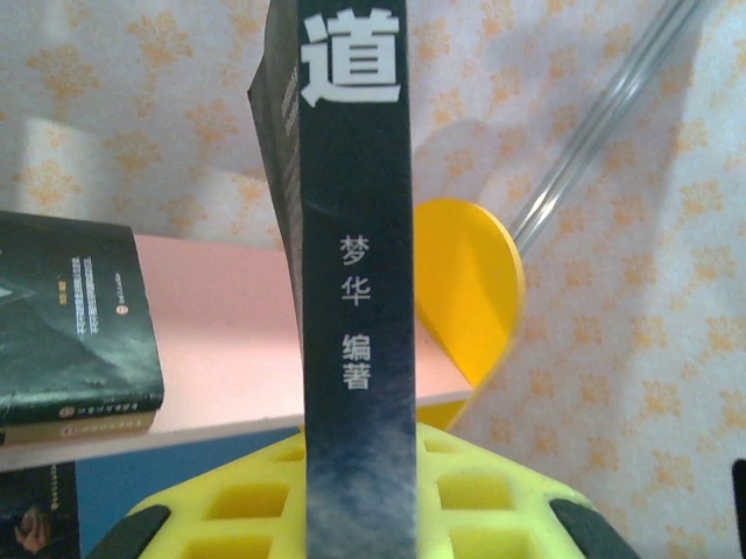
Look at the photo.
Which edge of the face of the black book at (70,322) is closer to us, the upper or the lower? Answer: lower
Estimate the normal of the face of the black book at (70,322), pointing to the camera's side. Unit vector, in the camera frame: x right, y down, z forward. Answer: (0.45, -0.73, -0.51)
